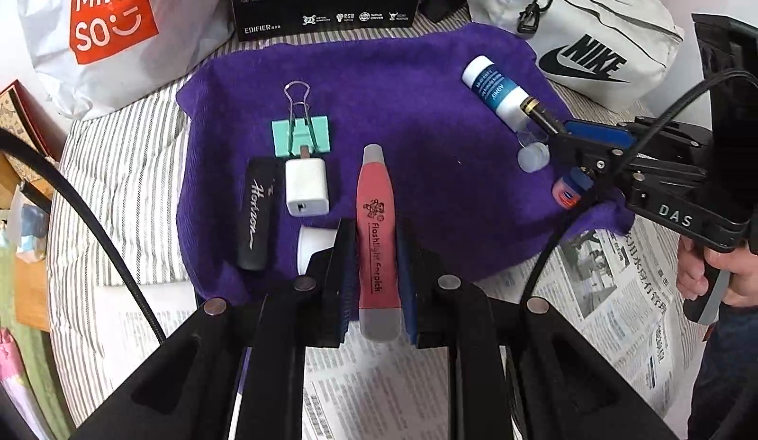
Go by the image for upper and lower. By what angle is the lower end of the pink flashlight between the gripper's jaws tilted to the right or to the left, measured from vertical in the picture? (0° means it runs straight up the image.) 3° to the right.
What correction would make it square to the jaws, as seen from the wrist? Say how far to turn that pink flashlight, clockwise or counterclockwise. Turn it 4° clockwise.
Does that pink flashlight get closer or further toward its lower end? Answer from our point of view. Closer.
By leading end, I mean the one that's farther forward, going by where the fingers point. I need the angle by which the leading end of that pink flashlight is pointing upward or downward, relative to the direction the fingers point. 48° upward.
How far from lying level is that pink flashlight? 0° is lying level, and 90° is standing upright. 5°.
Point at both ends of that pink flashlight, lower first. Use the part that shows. 382,341 and 371,144
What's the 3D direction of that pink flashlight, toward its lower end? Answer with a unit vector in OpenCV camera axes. [0.06, 0.97, -0.23]
